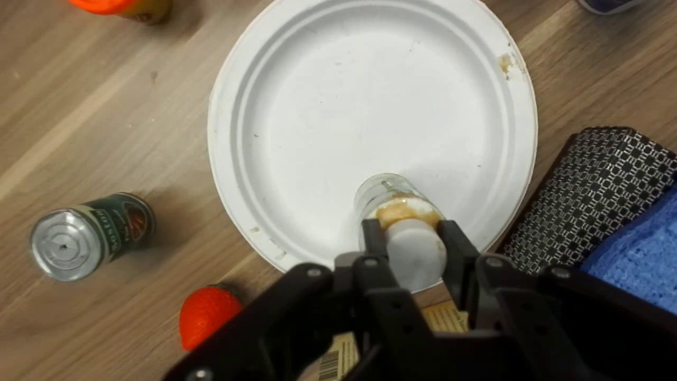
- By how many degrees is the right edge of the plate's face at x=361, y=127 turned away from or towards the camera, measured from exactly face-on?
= 0°
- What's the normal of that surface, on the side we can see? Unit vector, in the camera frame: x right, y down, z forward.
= (-0.06, 0.17, -0.98)
